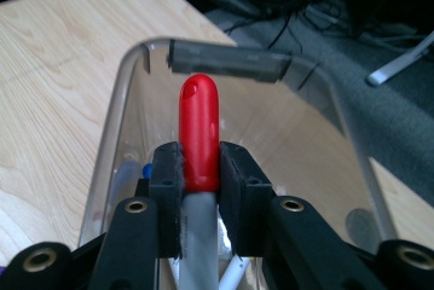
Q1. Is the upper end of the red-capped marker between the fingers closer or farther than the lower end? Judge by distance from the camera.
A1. farther

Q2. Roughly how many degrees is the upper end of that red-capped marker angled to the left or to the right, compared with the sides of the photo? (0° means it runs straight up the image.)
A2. left by 2°

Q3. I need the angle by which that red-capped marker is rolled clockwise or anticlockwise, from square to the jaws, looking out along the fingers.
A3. 0°

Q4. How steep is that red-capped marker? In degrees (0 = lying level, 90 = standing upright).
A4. 12°

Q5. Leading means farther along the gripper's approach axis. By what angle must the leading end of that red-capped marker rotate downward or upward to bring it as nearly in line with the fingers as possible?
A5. turn it down by 55°

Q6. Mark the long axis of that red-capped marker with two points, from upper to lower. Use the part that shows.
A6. (199, 74) and (202, 192)

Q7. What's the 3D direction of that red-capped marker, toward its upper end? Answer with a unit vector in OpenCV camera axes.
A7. [-0.04, -0.95, 0.29]

